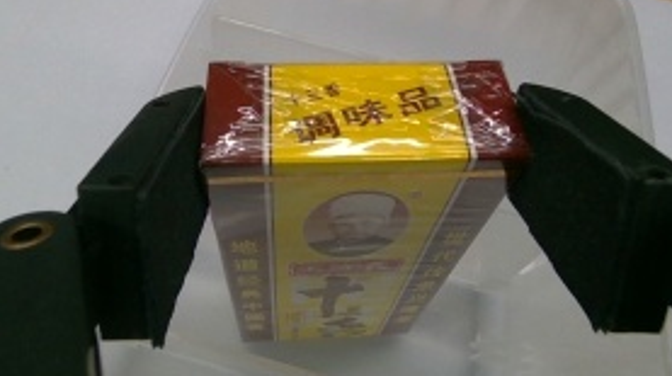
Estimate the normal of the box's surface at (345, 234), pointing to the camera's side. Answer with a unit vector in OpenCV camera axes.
[0.09, 0.86, -0.50]

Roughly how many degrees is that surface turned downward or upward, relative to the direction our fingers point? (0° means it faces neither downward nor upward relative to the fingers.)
30° downward

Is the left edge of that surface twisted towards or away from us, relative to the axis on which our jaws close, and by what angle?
4° towards us

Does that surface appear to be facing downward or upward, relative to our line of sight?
downward

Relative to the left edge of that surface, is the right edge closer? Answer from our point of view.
no

